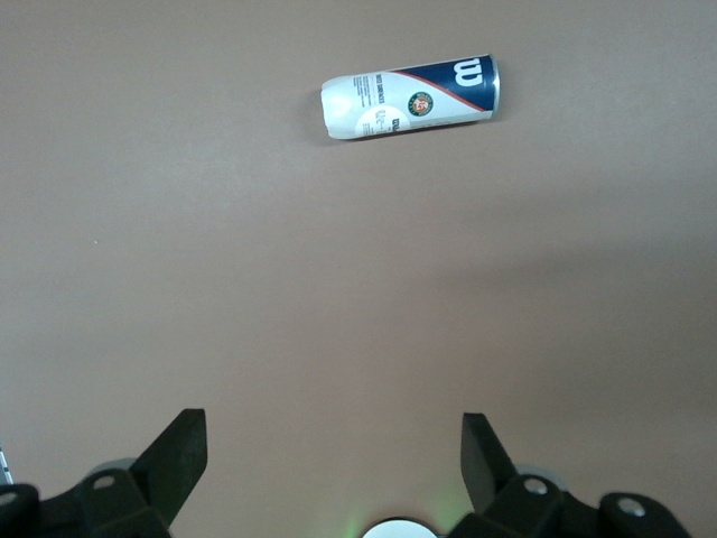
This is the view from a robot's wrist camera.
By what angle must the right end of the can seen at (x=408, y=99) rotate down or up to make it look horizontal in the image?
turn it down by 9°
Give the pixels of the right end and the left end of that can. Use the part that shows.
(x=499, y=86) and (x=323, y=113)
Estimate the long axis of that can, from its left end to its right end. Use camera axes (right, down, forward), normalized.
x=0.99, y=-0.12, z=-0.10
